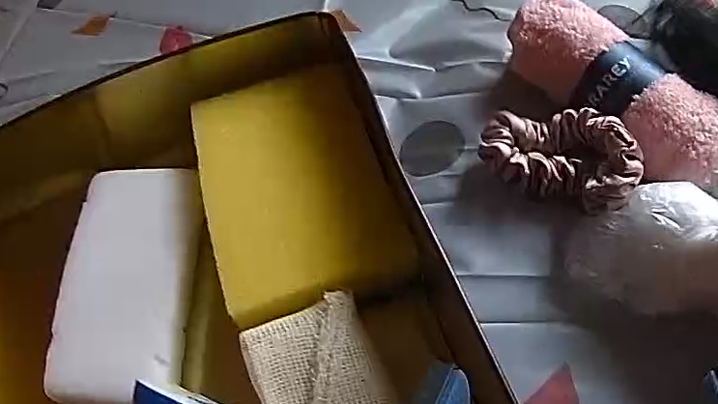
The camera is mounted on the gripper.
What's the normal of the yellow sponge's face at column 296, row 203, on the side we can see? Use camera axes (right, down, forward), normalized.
(-0.09, -0.55, -0.83)
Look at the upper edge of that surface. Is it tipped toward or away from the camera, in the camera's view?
Away
